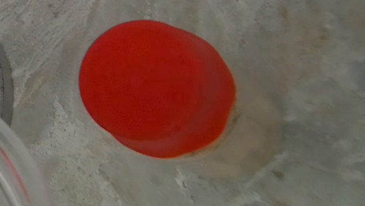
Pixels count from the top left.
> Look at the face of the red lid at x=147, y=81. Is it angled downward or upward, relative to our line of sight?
upward
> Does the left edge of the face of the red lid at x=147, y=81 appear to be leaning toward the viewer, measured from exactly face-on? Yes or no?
no
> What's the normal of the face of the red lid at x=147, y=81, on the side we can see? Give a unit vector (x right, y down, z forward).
[-0.29, -0.17, -0.94]
